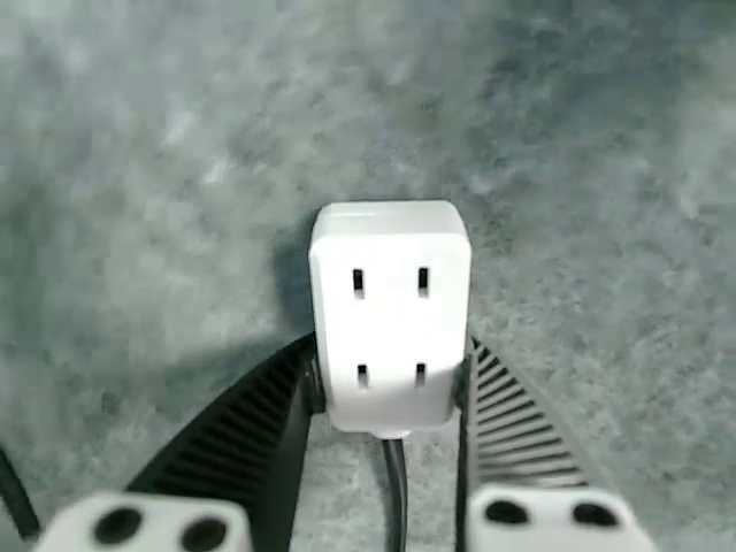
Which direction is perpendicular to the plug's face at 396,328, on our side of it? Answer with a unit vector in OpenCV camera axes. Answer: [-0.03, 0.50, -0.87]
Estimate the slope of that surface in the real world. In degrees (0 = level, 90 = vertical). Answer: 3°
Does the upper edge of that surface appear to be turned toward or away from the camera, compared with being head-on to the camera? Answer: Toward
